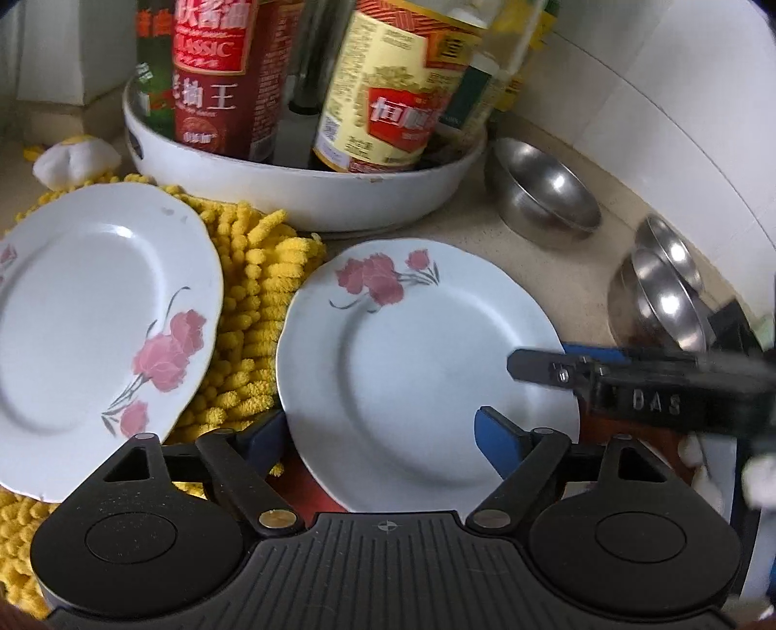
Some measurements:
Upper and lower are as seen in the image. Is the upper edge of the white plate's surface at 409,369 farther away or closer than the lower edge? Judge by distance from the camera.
Farther away
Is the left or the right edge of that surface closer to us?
Left
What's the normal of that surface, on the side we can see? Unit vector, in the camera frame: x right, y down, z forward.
[0.33, -0.49, -0.81]
